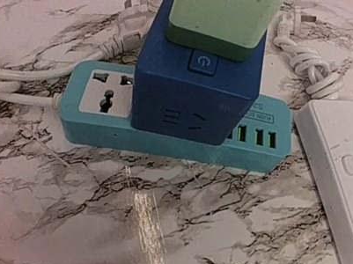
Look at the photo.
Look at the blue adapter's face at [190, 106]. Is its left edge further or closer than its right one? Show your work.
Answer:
Normal (right, down, forward): [-0.17, 0.87, -0.46]
Result: further
